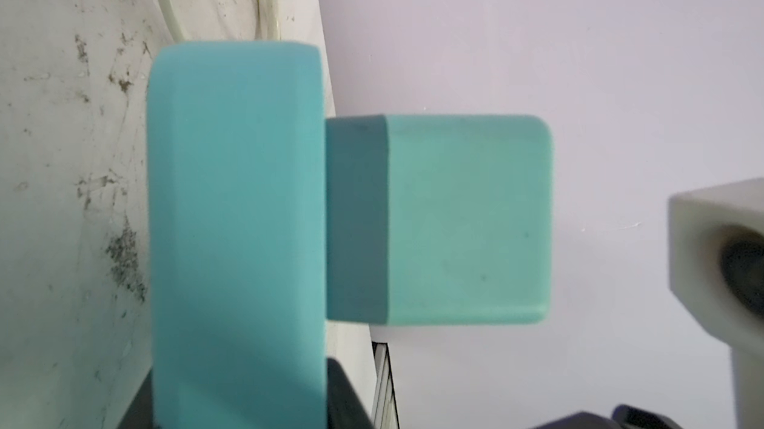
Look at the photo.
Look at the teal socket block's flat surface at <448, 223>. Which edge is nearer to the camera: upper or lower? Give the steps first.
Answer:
Normal (right, down, forward): [0.37, 0.14, -0.92]
Result: upper
